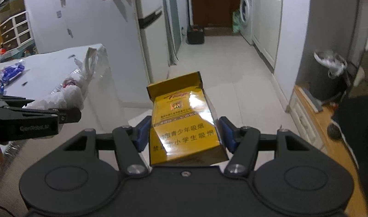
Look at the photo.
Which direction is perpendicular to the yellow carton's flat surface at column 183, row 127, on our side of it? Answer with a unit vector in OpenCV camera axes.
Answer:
[-0.23, -0.72, -0.66]
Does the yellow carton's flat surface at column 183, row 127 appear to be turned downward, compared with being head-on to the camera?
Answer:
nope
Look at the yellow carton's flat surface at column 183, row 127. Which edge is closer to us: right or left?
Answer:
the right edge
